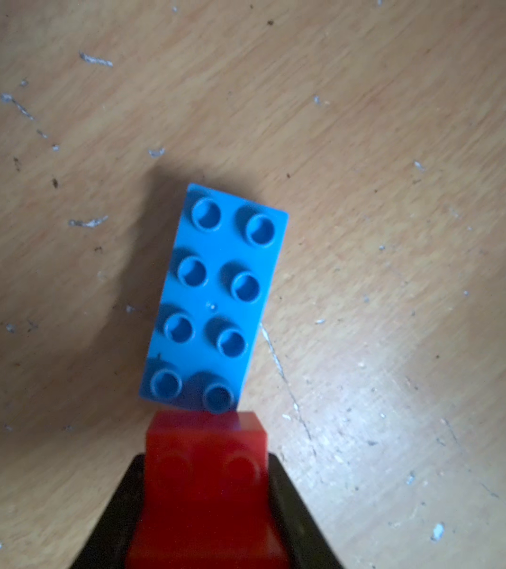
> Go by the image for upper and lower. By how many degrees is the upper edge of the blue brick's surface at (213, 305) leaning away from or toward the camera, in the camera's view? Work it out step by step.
Normal (right, down, forward): x=0.20, y=0.06, z=-0.98
Result: 7 degrees toward
